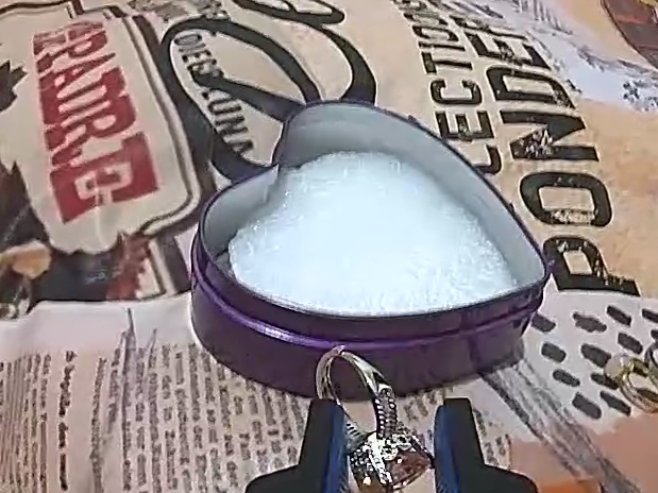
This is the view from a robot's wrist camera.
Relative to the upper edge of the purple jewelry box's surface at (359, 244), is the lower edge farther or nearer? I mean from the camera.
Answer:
nearer
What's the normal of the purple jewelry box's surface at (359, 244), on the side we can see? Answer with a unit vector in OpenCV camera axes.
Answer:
x=0.06, y=-0.71, z=-0.70
